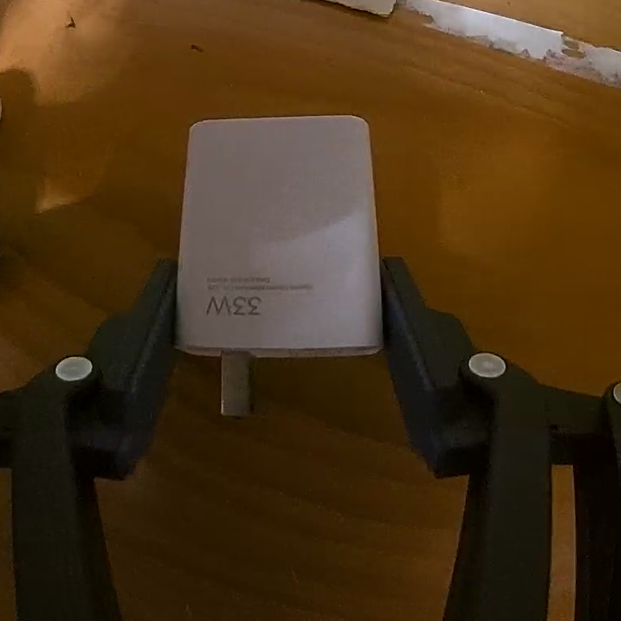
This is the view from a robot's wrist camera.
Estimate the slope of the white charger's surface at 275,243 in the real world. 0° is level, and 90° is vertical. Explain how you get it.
Normal (right, down, forward): [-0.02, -0.14, -0.99]
Up: [-0.03, -0.14, -0.99]
Result: 1 deg
